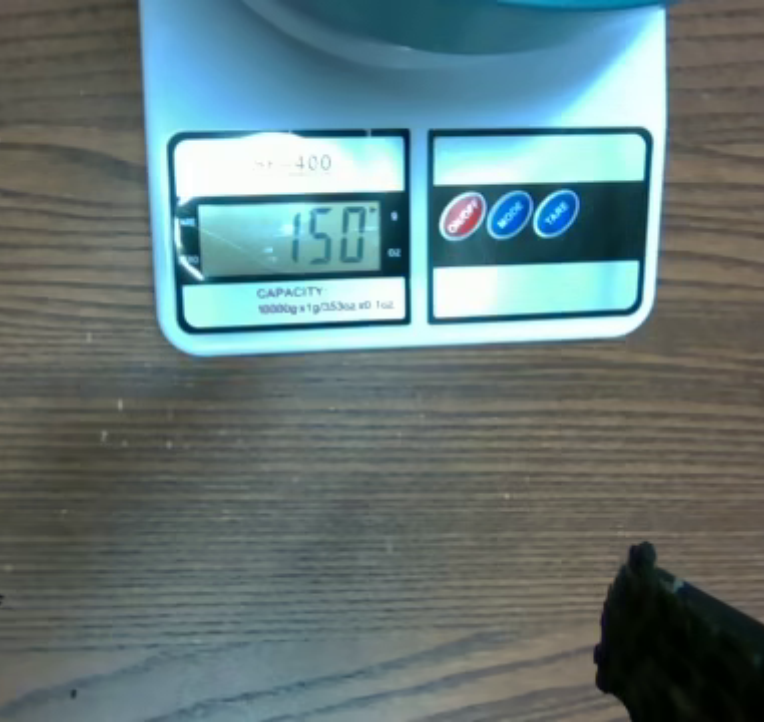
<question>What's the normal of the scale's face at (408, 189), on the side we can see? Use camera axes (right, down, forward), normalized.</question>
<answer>[0.21, 0.17, -0.96]</answer>
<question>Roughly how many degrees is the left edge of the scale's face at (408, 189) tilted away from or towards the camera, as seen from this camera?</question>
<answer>Towards the camera by 14 degrees</answer>
